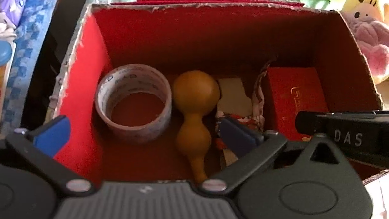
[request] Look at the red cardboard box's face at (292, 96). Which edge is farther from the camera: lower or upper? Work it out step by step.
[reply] Normal (right, down, forward): x=0.10, y=-0.42, z=-0.90
Result: Upper
